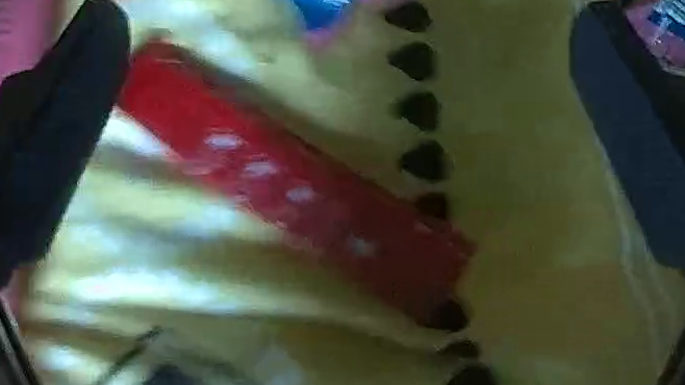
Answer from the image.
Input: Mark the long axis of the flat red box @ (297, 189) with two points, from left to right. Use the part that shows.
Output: (130, 59) and (476, 300)
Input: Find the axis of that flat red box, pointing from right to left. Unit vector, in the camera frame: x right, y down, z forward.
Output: (-0.81, -0.58, -0.07)
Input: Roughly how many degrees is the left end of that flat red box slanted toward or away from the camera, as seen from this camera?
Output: 1 degree toward
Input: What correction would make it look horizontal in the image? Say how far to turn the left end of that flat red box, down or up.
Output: turn it 35 degrees down
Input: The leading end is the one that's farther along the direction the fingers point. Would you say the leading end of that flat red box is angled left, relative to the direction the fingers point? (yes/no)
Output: yes
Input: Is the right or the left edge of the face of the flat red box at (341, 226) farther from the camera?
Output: right
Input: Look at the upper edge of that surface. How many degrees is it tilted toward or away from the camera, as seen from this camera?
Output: 2 degrees away
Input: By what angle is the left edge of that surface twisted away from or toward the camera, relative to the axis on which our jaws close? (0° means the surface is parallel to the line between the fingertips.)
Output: 9 degrees toward
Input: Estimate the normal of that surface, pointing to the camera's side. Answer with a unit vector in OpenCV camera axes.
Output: (0.17, -0.08, -0.98)
